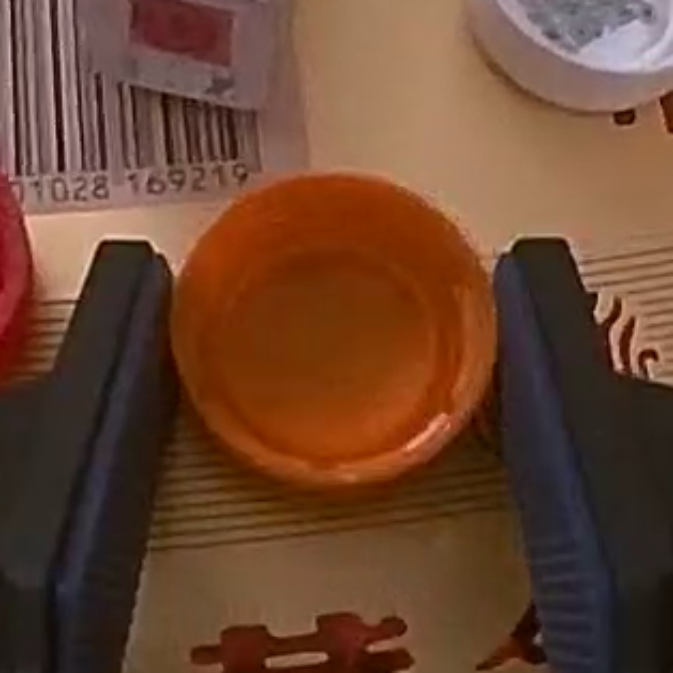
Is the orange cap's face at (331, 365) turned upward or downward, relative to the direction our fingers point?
upward
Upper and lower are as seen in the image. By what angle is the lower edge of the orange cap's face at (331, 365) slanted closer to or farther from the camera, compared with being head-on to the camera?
farther from the camera by 5 degrees
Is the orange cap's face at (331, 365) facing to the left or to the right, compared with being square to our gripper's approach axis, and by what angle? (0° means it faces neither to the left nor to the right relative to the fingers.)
to the right by 1 degree
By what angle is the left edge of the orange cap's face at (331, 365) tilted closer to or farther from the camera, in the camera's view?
closer to the camera by 1 degree
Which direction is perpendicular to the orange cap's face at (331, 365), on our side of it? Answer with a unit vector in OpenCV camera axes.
(0.03, 0.07, -1.00)
